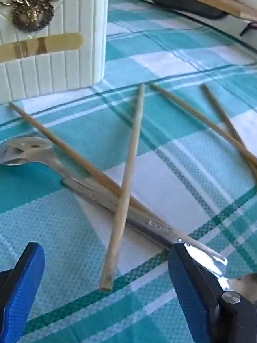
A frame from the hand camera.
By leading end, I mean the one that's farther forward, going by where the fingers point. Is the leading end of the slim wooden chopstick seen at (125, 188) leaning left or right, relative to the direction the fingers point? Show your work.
Ends: upper (143, 84); lower (105, 291)
Axis, lower to upper (right, down, forward): [0.13, -0.73, 0.67]
Fingers: [-0.10, -0.22, 0.97]
Result: right

